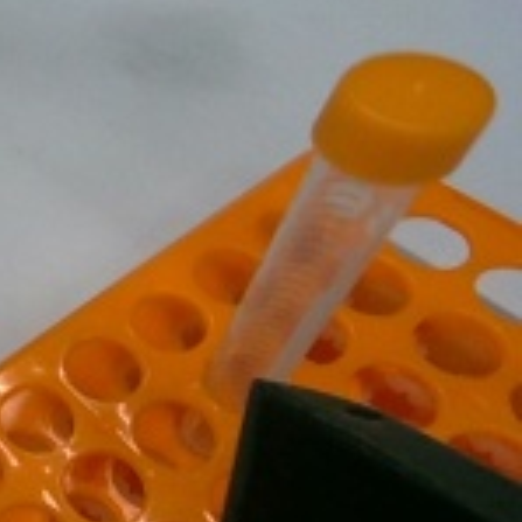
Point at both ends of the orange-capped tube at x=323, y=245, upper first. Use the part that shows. x=444, y=58 and x=224, y=403
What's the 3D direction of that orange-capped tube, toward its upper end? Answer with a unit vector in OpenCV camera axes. [0.28, -0.64, -0.72]
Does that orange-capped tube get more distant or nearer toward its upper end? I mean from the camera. Nearer
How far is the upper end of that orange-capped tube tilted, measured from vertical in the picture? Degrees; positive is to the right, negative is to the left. 32
